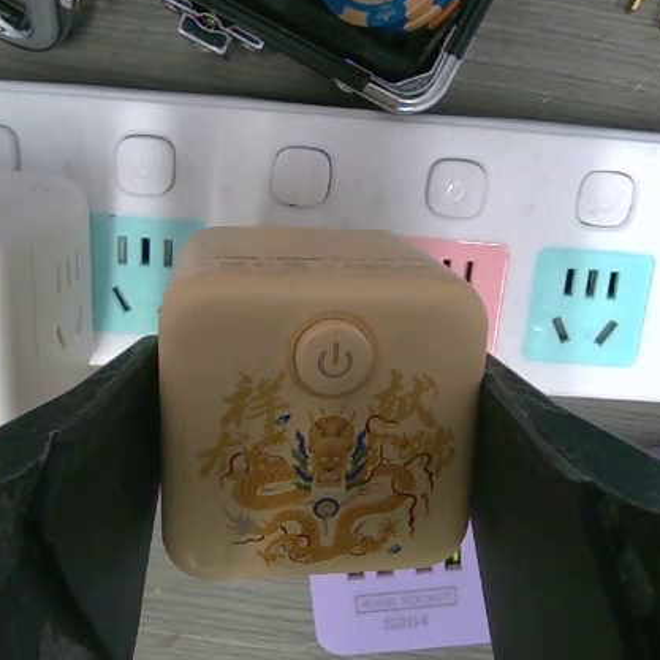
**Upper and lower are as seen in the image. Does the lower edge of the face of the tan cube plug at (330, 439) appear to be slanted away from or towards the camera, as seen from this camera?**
away

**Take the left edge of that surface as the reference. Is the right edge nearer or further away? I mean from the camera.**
further away

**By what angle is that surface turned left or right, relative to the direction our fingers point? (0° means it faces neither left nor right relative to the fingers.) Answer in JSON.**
{"direction": "right", "degrees": 10}

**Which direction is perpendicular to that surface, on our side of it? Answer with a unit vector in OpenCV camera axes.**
(0.13, 0.29, -0.95)

